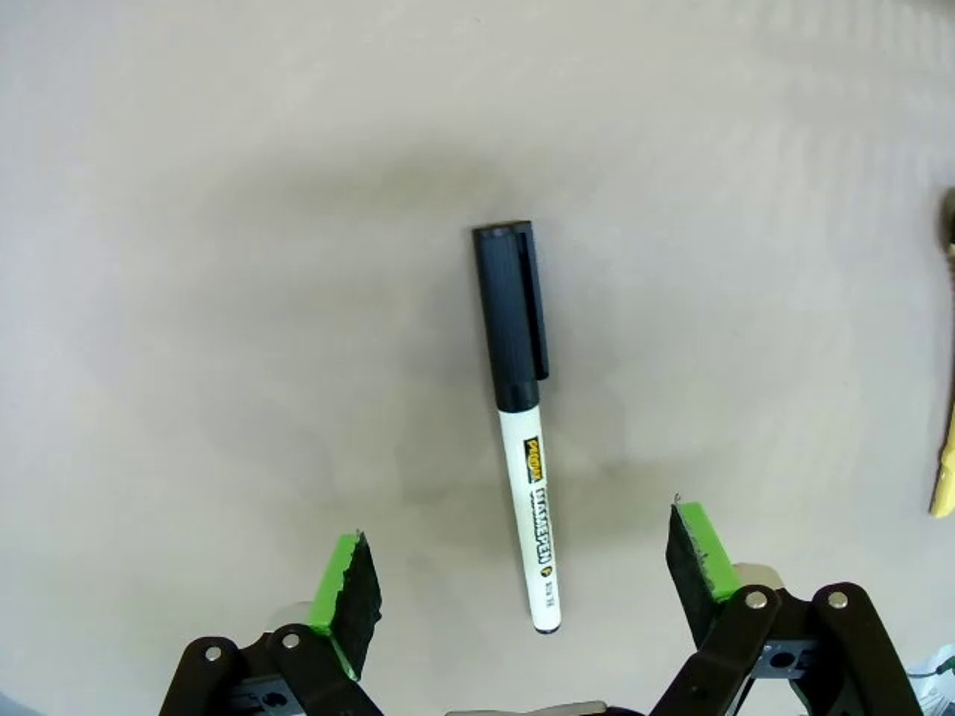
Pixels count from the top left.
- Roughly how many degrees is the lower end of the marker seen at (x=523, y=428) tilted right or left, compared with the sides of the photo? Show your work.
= Ends: lower (x=543, y=633); upper (x=499, y=224)
Result: Right by 6°
